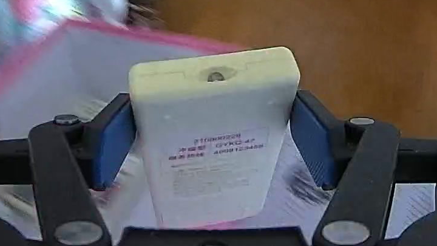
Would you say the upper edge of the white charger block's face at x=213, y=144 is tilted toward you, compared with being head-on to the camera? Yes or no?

yes

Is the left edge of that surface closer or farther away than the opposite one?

closer

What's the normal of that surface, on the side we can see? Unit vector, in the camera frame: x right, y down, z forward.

x=0.17, y=0.73, z=-0.66

